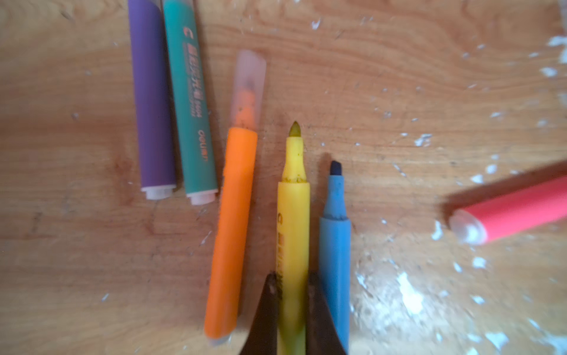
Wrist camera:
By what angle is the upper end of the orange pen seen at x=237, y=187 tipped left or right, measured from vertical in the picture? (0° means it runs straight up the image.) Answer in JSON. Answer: {"direction": "right", "degrees": 6}
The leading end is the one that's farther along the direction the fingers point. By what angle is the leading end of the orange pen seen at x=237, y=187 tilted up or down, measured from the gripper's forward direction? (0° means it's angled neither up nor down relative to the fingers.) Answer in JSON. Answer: {"direction": "up", "degrees": 62}
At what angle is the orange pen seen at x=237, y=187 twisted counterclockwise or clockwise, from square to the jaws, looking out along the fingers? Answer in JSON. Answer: {"direction": "clockwise", "degrees": 8}
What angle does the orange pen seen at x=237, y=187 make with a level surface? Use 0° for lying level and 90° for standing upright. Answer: 0 deg
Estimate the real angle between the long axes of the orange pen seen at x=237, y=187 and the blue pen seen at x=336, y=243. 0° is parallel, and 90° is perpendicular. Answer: 8 deg
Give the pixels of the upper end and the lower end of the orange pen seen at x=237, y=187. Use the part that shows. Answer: x=252, y=51 and x=220, y=343
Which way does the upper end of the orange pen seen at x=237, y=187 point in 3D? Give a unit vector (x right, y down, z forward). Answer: (0.11, -0.99, 0.00)
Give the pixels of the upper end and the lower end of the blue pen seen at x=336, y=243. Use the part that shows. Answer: x=334, y=160 and x=339, y=351
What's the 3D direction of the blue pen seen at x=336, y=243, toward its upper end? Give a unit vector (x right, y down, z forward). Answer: (-0.01, -1.00, 0.06)
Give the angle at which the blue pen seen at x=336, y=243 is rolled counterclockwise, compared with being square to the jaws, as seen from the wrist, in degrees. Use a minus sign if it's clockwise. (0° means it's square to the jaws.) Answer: 0
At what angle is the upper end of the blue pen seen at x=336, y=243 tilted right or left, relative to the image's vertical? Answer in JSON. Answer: {"direction": "left", "degrees": 2}
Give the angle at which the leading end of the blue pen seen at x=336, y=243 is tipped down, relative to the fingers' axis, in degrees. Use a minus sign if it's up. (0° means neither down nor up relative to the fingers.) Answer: -58
